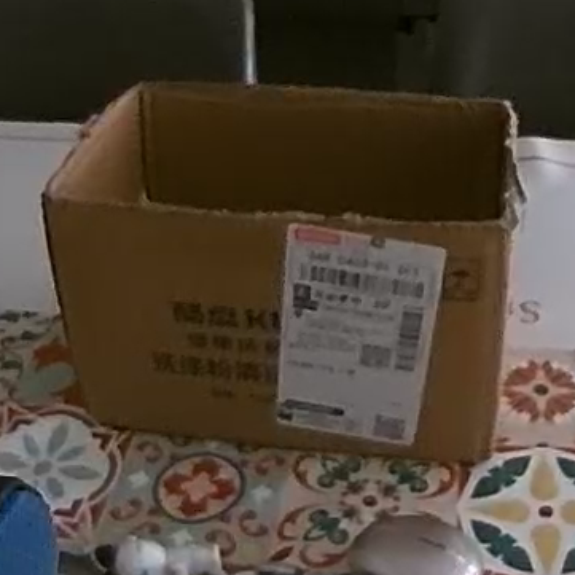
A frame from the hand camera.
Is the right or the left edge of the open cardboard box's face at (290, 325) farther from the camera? Left
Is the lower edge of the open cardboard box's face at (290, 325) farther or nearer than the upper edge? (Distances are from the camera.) Farther
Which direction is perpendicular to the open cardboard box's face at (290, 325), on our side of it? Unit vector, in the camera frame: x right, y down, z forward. (-0.23, 0.55, -0.80)
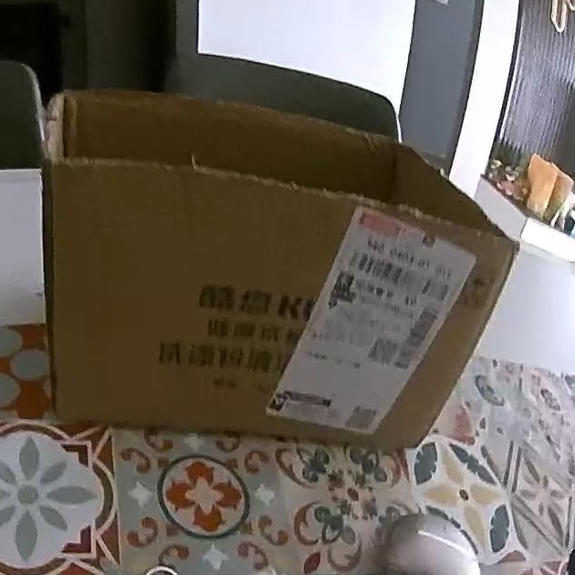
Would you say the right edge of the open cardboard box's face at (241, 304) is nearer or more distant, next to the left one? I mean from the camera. More distant
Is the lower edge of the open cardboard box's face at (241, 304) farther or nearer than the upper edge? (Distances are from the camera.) Farther
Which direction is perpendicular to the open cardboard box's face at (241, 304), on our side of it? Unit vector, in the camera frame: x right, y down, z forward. (0.23, 0.55, -0.80)
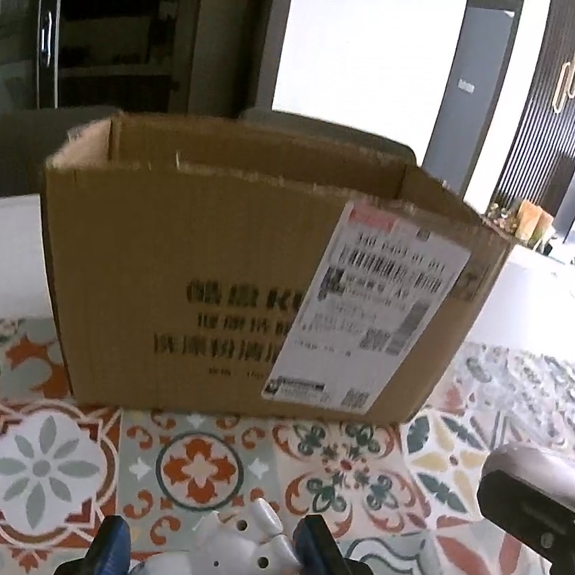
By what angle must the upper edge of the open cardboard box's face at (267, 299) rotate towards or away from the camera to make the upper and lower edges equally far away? Turn it 35° away from the camera
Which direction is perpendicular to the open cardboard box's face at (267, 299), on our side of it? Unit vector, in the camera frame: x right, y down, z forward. (0.14, 0.54, -0.83)
